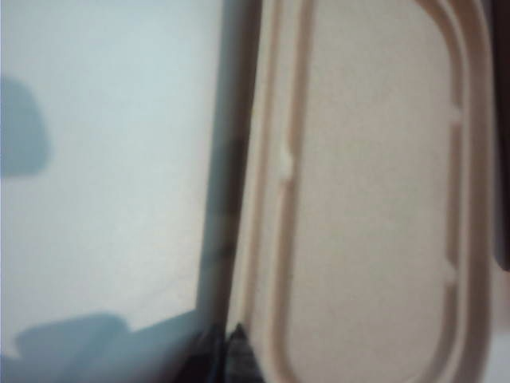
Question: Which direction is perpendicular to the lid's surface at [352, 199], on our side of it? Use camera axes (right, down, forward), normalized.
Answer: (0.50, -0.05, -0.86)

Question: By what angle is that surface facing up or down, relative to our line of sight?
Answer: 3° up

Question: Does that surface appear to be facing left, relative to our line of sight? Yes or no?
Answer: no

